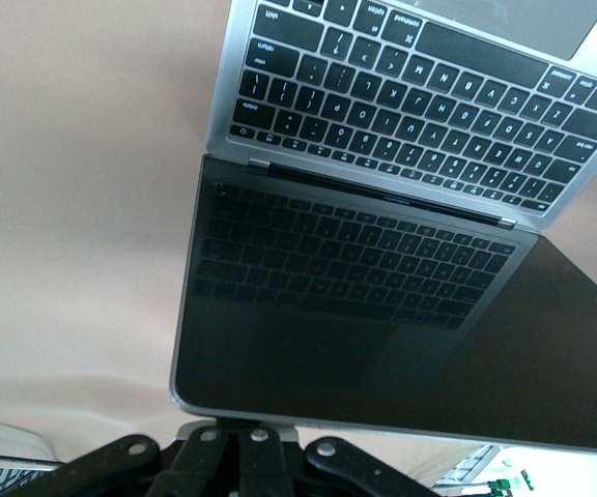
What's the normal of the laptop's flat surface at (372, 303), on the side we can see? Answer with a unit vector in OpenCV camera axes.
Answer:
(0.30, -0.78, -0.54)
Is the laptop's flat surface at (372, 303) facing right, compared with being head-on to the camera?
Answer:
yes
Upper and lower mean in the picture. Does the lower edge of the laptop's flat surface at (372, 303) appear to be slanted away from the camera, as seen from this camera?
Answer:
no
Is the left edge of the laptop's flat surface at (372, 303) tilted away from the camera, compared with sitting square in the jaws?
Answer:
no
